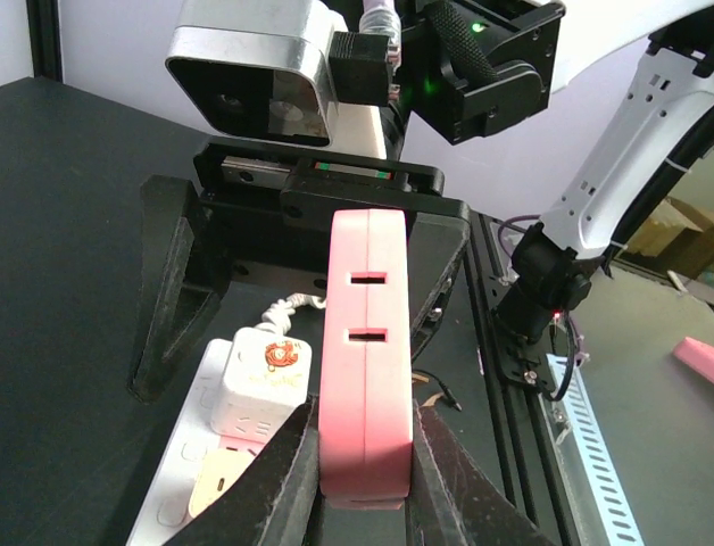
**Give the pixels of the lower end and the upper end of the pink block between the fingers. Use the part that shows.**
(366, 508) and (366, 210)

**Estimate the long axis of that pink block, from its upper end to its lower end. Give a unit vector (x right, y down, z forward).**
[-0.01, 0.85, -0.53]

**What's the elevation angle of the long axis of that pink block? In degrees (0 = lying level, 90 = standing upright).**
19 deg

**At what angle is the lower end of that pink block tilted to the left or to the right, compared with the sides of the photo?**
0 deg

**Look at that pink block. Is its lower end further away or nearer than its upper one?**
Nearer

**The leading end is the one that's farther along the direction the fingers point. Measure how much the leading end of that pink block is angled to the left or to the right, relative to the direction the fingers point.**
0 deg

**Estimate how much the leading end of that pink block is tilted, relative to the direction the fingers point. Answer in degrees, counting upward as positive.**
33

